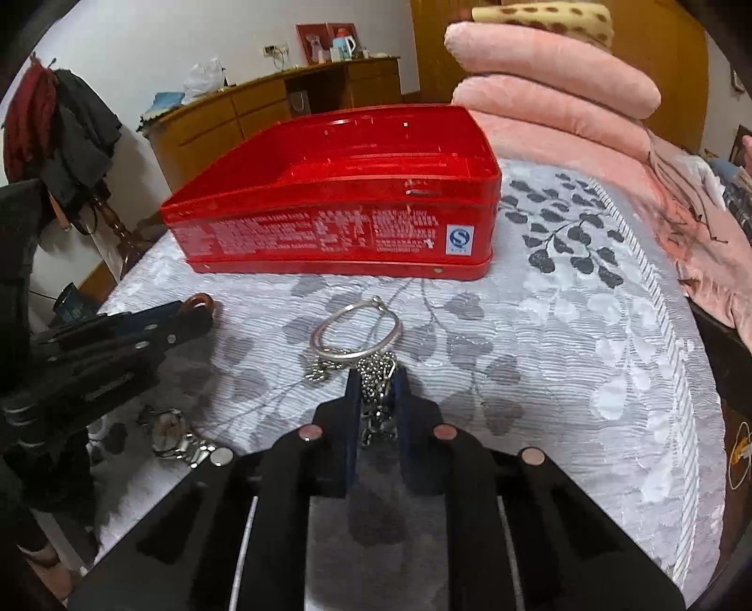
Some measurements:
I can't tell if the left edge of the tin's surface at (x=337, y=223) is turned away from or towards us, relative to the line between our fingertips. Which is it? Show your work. Normal (right, down, forward): [-0.18, 0.74, -0.65]
Line between the fingertips: [1.00, 0.00, 0.00]
Result: Away from us.
